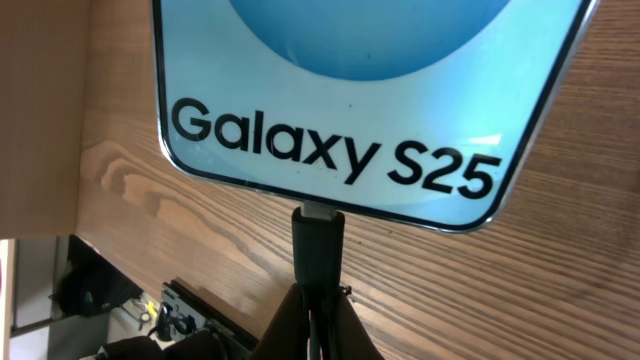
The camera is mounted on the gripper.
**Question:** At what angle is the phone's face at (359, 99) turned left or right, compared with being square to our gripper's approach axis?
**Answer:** Left by 10°

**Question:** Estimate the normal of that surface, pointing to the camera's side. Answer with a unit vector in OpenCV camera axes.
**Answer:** (-0.17, 0.34, -0.92)

